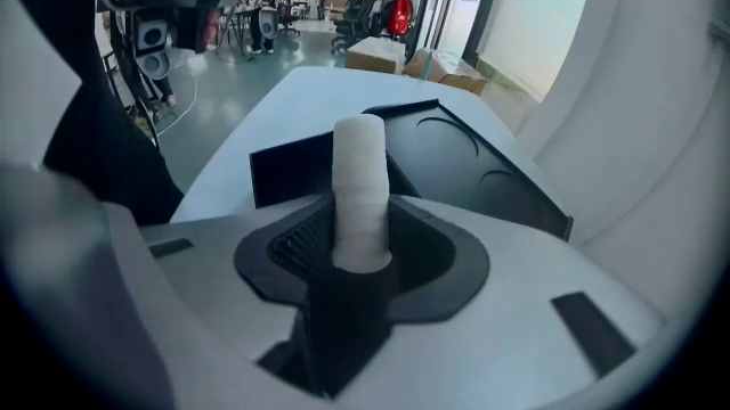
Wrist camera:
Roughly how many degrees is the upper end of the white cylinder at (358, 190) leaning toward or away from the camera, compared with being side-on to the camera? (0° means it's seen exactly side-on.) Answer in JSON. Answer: {"direction": "toward", "degrees": 5}
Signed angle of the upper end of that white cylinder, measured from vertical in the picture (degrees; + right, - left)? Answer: -3
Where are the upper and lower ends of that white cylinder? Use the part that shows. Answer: (355, 114) and (363, 273)
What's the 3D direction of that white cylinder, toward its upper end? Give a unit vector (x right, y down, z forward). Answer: [-0.05, -0.99, -0.15]
